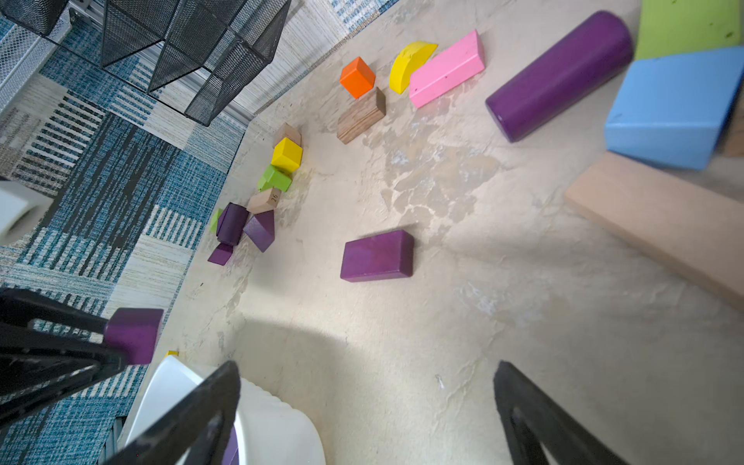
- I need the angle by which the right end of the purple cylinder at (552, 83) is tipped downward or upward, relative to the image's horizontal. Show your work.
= Ends: right (629, 31); left (495, 122)
Result: 34 degrees up
